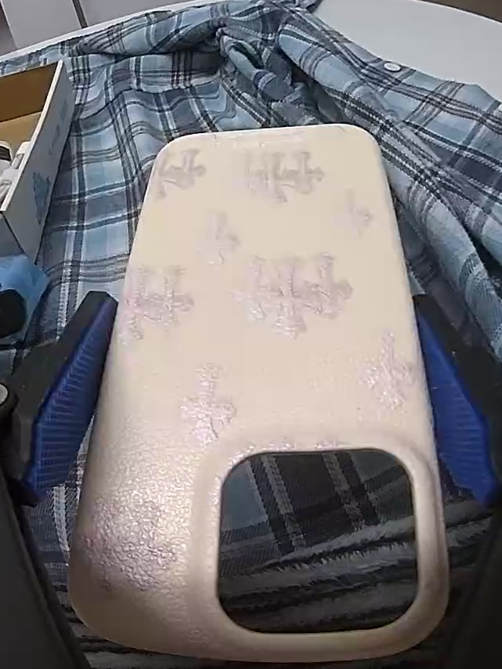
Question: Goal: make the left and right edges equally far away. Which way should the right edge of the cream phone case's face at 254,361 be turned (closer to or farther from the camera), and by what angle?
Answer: turn it 4 degrees farther from the camera

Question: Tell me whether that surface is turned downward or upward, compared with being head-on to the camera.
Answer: up

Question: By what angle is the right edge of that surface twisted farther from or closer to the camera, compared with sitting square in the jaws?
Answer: 4 degrees closer

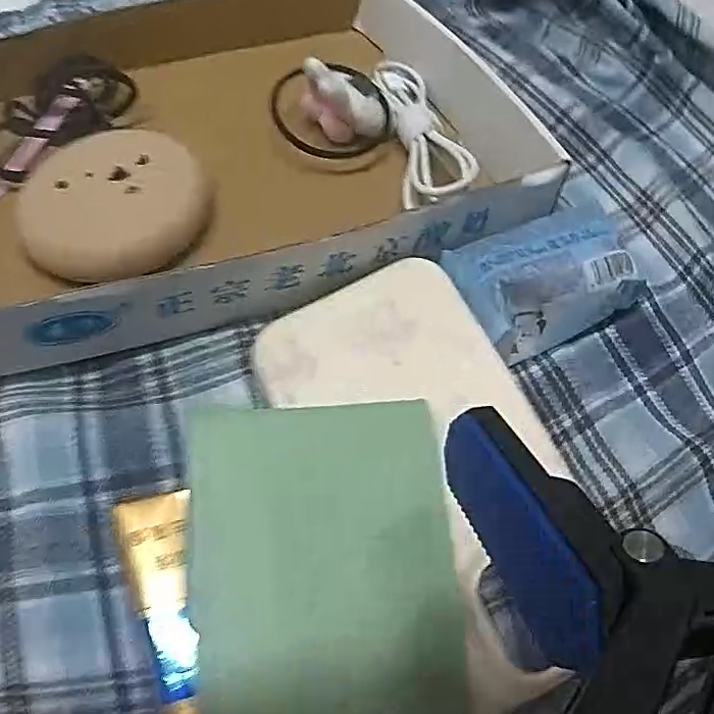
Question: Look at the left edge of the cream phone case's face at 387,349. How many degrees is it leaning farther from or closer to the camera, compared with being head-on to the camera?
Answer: 1 degree farther

